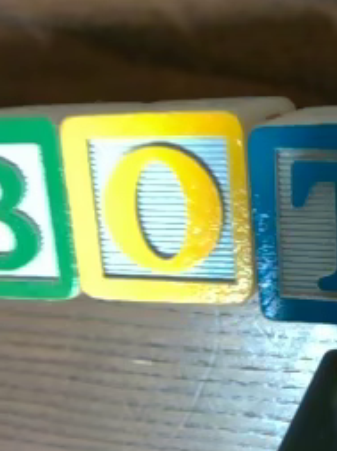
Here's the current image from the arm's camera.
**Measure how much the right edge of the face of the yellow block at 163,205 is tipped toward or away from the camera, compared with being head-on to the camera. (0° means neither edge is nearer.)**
28° toward

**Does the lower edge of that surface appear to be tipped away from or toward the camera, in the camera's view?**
away

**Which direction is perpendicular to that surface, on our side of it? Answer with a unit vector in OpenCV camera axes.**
(-0.45, 0.28, -0.85)

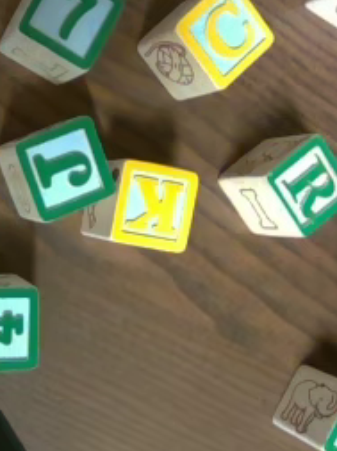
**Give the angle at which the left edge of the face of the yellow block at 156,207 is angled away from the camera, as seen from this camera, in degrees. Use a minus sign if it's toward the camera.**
-28

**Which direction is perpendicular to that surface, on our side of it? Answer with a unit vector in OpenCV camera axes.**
(0.49, 0.09, -0.87)

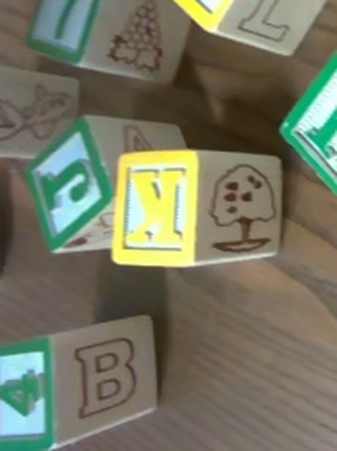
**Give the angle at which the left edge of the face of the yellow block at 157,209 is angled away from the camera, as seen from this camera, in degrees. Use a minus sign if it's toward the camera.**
52

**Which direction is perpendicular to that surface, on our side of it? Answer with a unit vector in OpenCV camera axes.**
(-0.78, 0.02, -0.62)

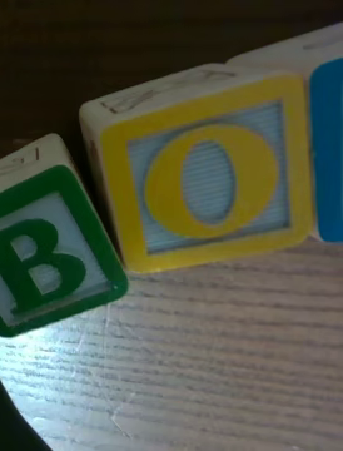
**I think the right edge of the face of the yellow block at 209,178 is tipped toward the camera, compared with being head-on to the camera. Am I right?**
no

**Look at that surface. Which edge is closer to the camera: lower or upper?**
upper

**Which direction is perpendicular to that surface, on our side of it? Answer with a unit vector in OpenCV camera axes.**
(0.28, 0.36, -0.89)

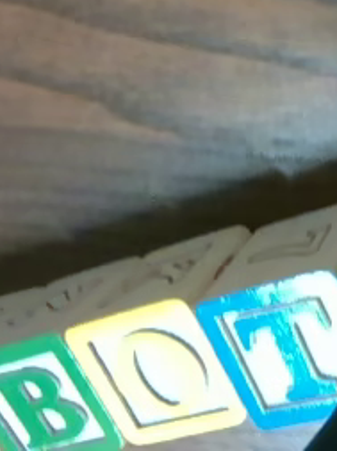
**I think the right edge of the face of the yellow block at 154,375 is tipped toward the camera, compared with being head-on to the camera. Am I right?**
yes

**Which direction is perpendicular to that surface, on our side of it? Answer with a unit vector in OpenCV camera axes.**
(-0.45, 0.44, -0.77)

